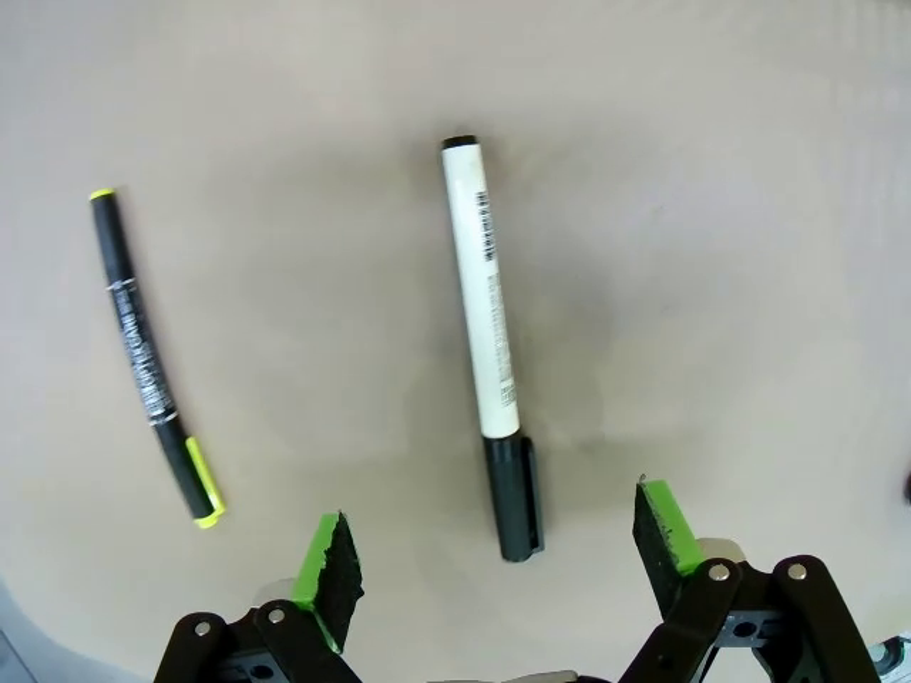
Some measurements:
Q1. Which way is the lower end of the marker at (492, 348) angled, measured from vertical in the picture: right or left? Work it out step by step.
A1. Ends: lower (521, 561); upper (458, 136)
Result: right

